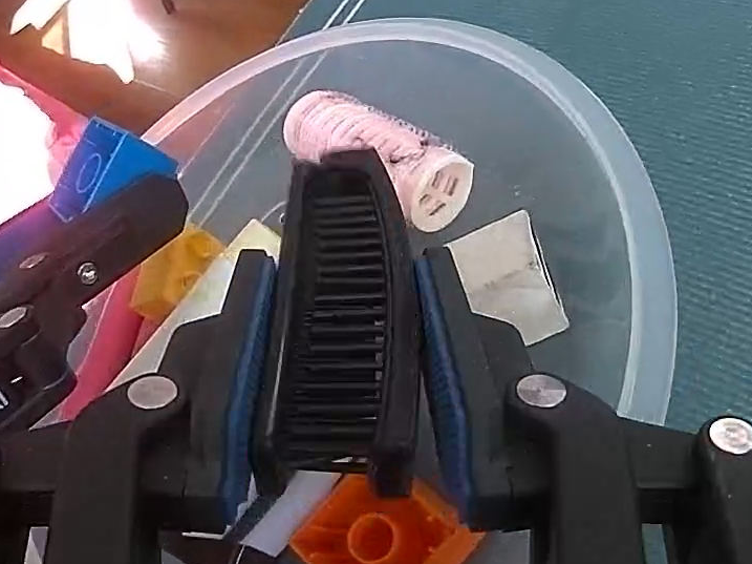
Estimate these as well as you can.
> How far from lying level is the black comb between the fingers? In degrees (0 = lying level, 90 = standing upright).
6 degrees
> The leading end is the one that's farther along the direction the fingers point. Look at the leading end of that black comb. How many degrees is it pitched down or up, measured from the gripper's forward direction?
24 degrees up
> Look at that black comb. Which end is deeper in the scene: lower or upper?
upper
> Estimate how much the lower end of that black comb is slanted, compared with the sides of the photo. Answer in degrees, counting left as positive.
1
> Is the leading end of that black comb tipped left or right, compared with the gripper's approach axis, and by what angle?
1 degree right
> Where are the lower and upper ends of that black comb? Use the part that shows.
339,496 and 345,150
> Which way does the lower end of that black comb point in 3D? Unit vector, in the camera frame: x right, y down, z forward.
x=0.02, y=0.82, z=-0.58
